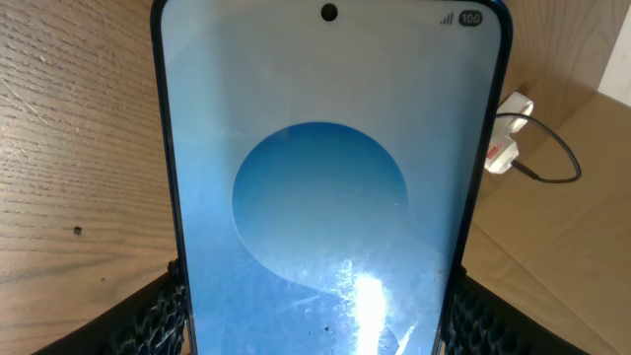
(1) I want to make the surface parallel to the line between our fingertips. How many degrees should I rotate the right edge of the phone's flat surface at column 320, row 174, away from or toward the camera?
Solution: Turn it 2° away from the camera.
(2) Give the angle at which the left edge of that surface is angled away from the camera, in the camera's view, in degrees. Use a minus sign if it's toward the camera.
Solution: 2
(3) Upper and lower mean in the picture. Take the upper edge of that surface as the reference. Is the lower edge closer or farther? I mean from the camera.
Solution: Farther.
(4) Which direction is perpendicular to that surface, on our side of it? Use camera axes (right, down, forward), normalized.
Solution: [-0.05, 0.31, -0.95]
